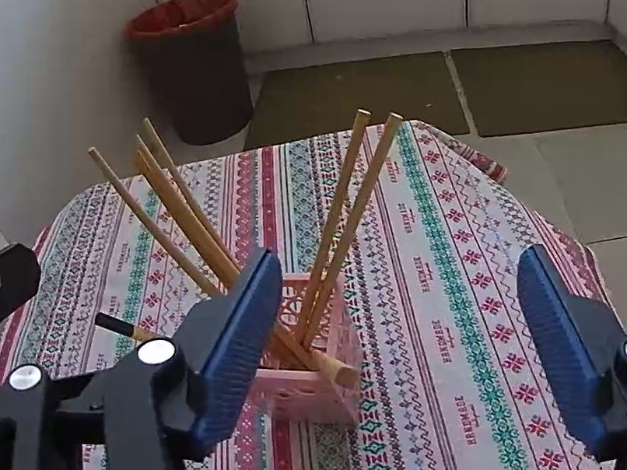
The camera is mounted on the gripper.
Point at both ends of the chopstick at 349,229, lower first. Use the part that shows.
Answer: 303,343 and 397,114
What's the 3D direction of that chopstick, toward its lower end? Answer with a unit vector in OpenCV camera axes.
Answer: x=-0.32, y=0.84, z=0.43
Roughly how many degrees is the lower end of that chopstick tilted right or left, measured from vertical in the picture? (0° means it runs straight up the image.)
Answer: left by 22°
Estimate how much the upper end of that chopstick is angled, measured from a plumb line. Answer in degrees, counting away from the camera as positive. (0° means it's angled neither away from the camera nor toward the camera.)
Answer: 18
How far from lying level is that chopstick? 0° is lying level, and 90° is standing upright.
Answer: 53°
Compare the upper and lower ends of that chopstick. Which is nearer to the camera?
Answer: upper
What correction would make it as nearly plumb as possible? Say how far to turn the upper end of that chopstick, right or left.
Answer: turn it left by 34°
